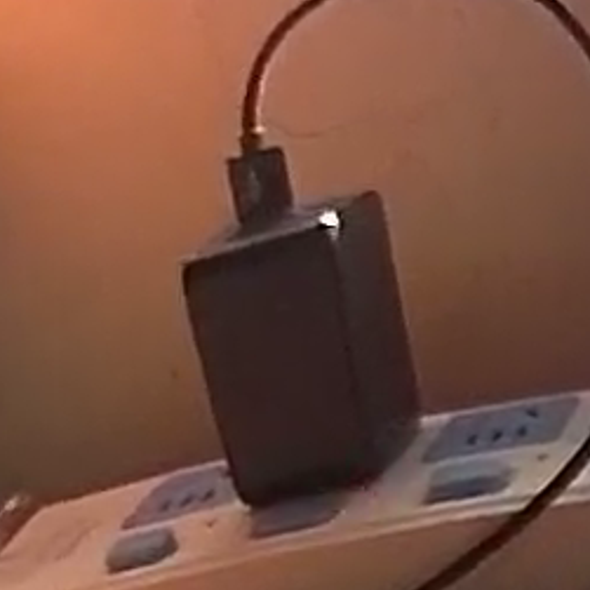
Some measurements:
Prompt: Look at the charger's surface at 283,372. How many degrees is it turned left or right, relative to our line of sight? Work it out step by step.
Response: Normal (right, down, forward): x=-0.21, y=0.29, z=-0.93
Result: left by 13°

